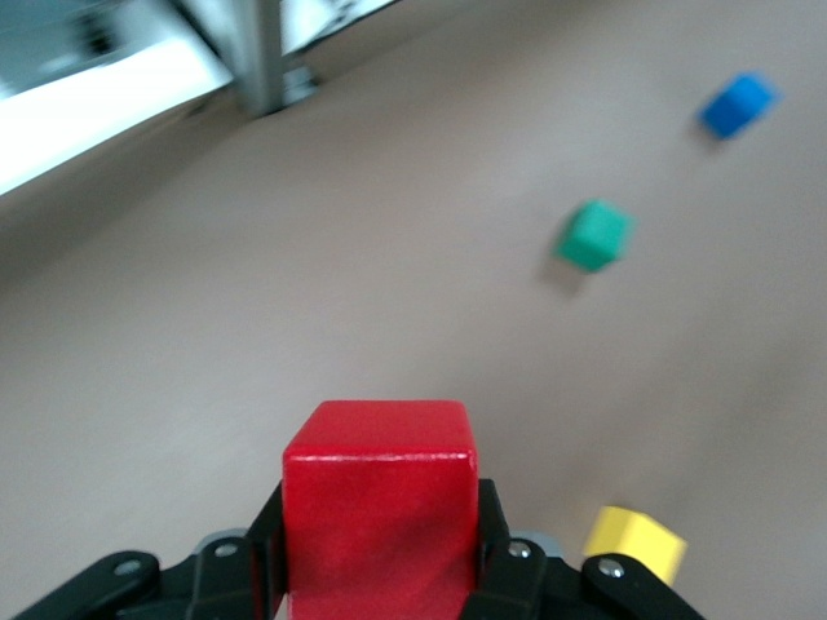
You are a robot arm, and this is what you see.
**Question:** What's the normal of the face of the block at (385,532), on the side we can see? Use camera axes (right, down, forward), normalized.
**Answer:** [-0.01, 0.09, -1.00]

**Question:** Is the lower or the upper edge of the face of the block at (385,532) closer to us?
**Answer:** The upper edge

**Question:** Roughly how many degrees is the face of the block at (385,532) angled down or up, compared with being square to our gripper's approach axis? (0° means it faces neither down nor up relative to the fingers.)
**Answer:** Down by 1°

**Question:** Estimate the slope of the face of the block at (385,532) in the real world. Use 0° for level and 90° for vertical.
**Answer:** 23°

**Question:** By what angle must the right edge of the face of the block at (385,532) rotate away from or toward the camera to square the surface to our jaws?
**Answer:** 0°

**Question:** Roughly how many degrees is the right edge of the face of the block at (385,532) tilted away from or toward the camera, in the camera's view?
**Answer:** Toward the camera by 4°

